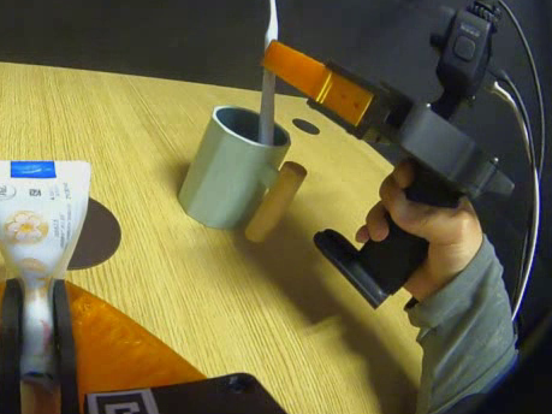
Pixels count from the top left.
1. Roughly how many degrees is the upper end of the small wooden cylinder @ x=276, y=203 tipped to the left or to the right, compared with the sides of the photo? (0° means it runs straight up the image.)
33 degrees to the right
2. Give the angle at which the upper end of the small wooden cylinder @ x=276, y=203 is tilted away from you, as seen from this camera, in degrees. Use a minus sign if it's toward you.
-36
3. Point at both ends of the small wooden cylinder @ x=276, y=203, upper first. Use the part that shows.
x=299, y=164 and x=250, y=241
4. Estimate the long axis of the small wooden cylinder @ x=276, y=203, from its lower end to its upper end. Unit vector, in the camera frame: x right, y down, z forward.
[0.41, -0.70, -0.59]
